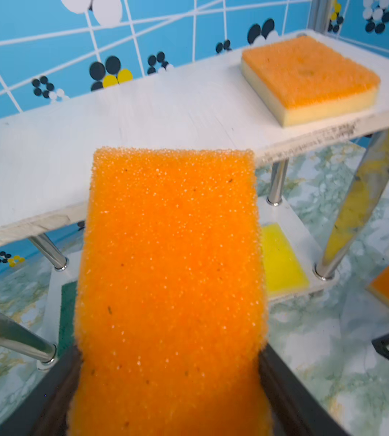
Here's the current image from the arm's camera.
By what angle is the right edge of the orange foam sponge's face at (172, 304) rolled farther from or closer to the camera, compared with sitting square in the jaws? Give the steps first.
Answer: Normal (right, down, forward): [0.11, -0.28, -0.95]
Line between the fingertips: [0.99, -0.01, 0.12]
Result: 0 deg
